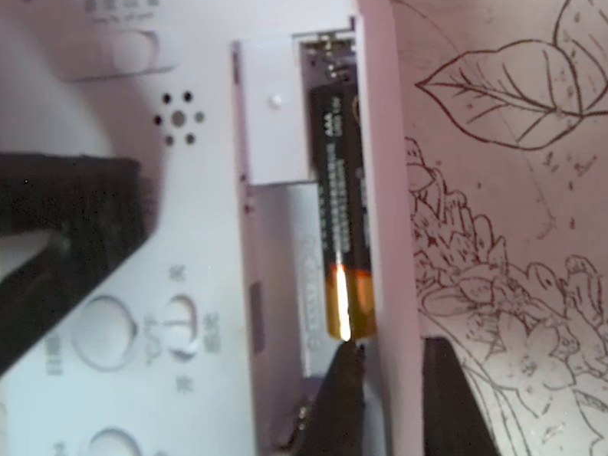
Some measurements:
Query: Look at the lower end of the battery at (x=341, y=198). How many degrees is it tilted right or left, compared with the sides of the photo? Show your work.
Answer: Ends: lower (x=353, y=339); upper (x=330, y=69)
Result: Right by 5 deg.
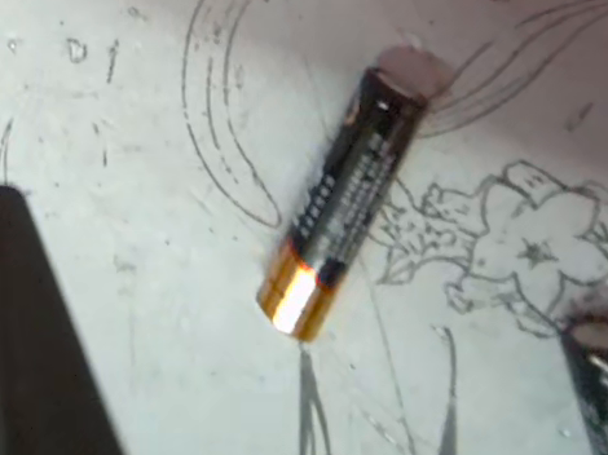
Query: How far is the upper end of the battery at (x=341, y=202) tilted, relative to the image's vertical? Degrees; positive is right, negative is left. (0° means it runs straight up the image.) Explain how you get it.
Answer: Ends: upper (x=400, y=80); lower (x=280, y=331)
Result: 26
